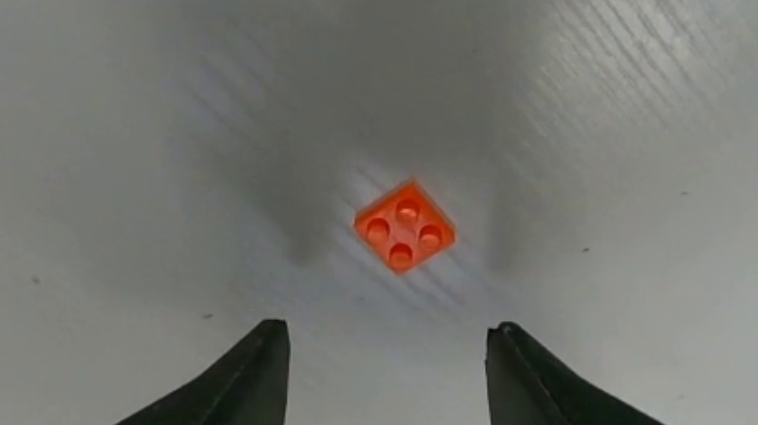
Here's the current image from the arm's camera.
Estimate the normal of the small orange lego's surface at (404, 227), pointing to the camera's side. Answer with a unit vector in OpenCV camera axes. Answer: [-0.08, 0.42, -0.90]
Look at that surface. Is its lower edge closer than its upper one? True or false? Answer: False
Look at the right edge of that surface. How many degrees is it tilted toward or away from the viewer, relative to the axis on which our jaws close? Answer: Toward the viewer by 4°
